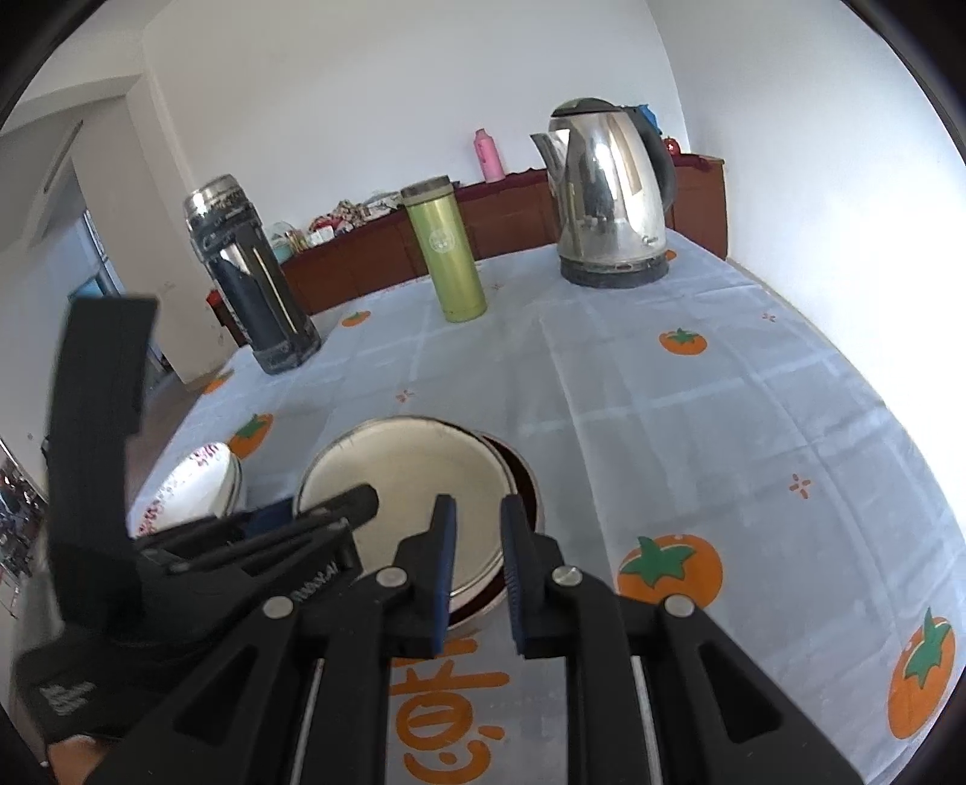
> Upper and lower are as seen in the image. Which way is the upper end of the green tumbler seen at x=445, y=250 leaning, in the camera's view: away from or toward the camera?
Toward
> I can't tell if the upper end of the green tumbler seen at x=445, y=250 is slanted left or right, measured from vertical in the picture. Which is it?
Left
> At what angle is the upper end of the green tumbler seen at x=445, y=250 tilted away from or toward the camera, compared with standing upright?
Away by 1 deg
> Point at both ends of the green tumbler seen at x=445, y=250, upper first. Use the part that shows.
x=422, y=181 and x=468, y=320
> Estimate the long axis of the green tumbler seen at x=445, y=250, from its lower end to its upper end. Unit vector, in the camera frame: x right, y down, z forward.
x=-0.25, y=-0.78, z=-0.58
